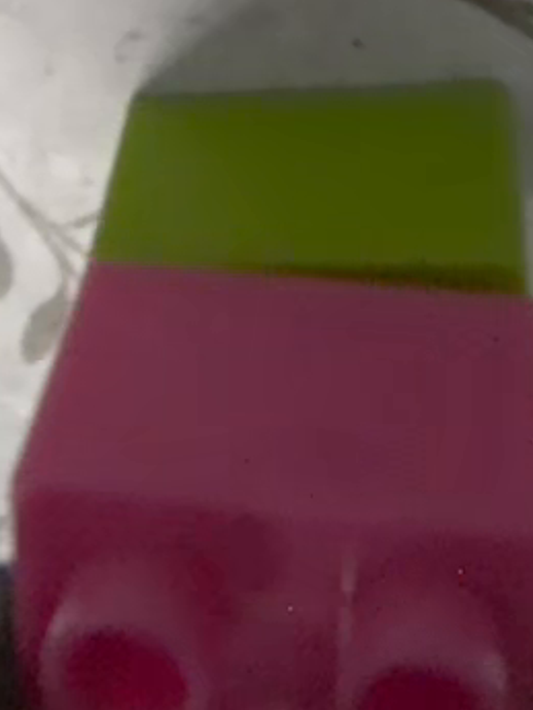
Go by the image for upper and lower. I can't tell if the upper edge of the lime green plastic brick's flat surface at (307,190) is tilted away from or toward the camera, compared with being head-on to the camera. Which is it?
Away

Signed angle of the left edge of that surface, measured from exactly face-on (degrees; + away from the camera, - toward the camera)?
2

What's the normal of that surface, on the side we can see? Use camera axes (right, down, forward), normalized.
x=-0.04, y=-0.73, z=-0.68

